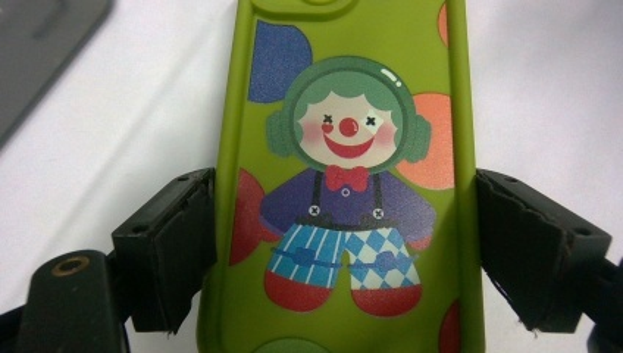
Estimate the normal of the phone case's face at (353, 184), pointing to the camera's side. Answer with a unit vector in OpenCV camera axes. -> x=-0.03, y=-0.21, z=-0.98
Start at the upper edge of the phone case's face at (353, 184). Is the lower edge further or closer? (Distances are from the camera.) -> closer
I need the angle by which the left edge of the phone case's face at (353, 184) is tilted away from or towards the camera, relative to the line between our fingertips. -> 2 deg away
